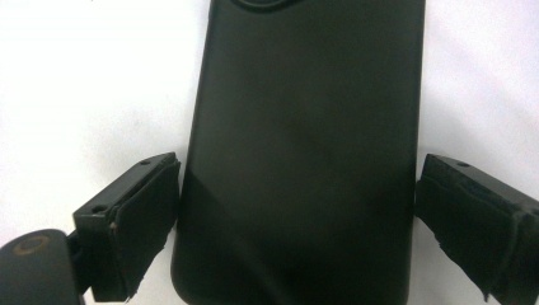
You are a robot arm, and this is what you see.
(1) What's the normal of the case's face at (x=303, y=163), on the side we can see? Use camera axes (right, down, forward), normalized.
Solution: x=-0.04, y=-0.07, z=-1.00
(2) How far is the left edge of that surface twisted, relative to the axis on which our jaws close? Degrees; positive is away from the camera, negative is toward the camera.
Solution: 3
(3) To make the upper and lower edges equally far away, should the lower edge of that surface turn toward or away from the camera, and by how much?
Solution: turn it away from the camera by 2 degrees
